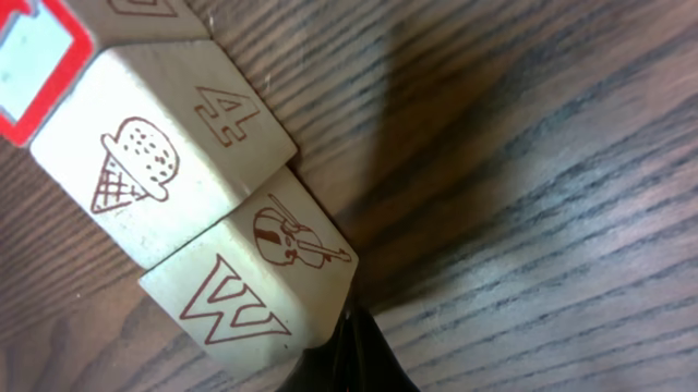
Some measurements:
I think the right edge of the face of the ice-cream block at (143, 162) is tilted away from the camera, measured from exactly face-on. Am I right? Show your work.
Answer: Normal (right, down, forward): (-0.20, 0.38, -0.90)
Result: No
